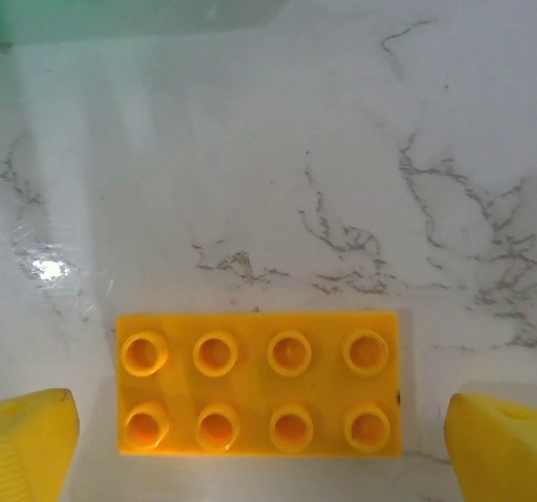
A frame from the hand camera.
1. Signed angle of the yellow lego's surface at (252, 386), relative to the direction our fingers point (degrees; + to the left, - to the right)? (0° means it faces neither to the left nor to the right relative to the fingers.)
4
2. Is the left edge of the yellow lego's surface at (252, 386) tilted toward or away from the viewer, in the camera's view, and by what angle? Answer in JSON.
{"direction": "away", "degrees": 5}
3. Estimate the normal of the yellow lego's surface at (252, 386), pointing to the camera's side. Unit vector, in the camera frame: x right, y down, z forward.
x=-0.05, y=-0.06, z=-1.00
